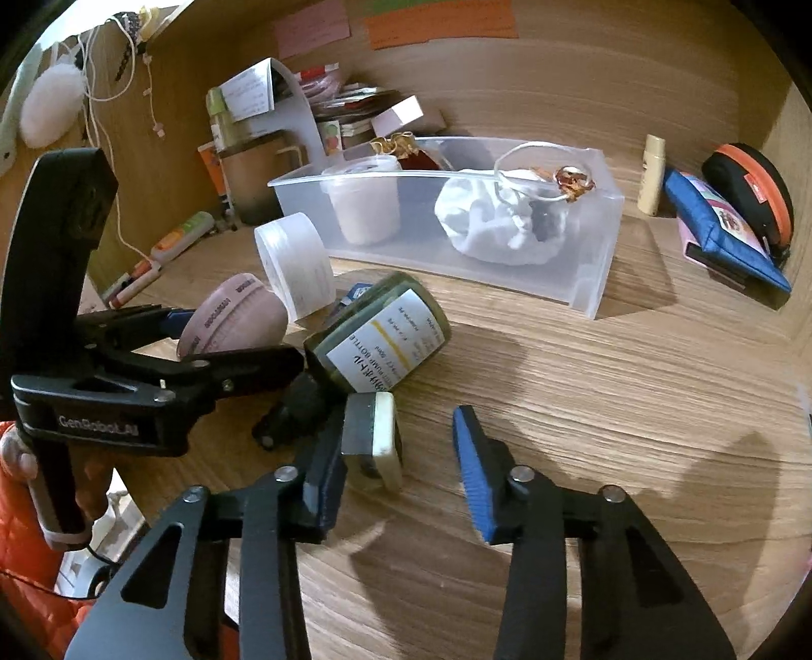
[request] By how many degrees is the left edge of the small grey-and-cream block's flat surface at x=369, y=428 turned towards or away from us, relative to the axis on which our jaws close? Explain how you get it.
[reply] Normal (right, down, forward): (-0.01, -0.79, -0.61)
Line between the fingertips: (1.00, 0.00, 0.02)
Result: Away by 1°
